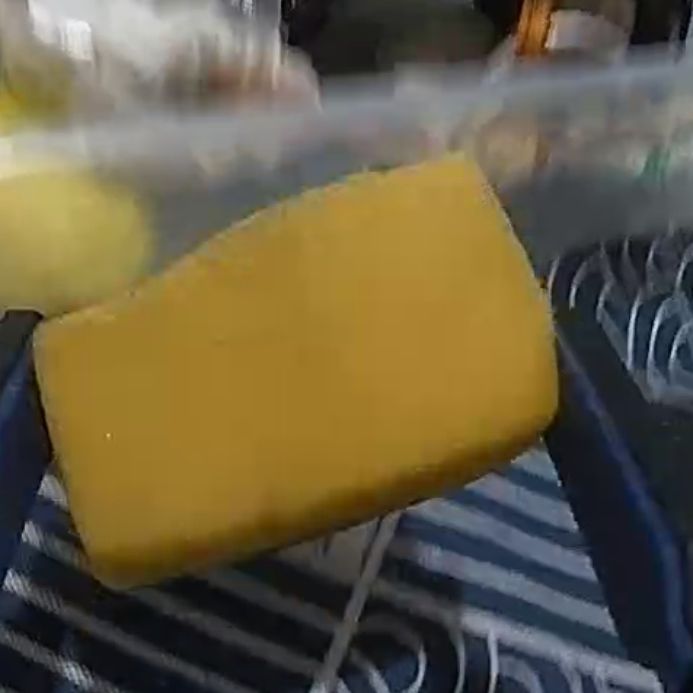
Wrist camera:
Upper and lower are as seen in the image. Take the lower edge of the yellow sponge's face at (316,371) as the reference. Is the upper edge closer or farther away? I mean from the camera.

Farther away.

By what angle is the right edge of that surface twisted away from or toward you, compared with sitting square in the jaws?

6° away.

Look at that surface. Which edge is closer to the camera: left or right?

Left.

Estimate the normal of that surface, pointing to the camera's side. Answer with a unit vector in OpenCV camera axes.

[0.17, -0.33, -0.93]

